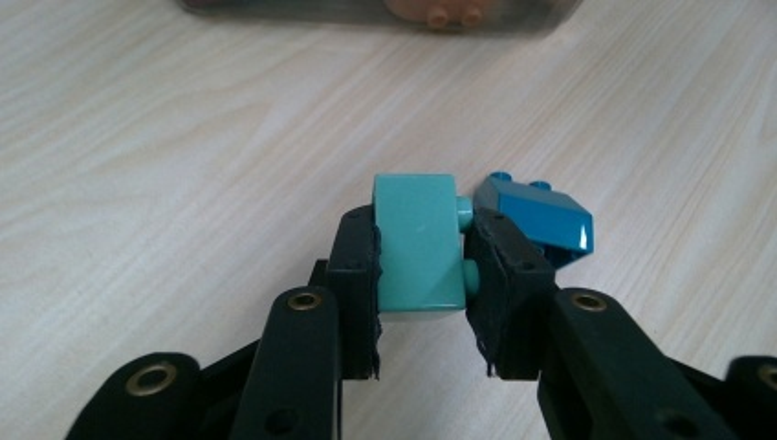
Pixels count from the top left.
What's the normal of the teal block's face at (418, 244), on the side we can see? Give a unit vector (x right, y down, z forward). (-0.01, -0.35, -0.94)
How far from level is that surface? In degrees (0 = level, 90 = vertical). 7 degrees
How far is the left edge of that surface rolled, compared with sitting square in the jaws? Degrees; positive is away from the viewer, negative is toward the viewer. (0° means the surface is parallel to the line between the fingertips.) 0
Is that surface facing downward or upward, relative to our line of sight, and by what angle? 17 degrees upward
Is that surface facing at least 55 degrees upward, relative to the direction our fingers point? nope
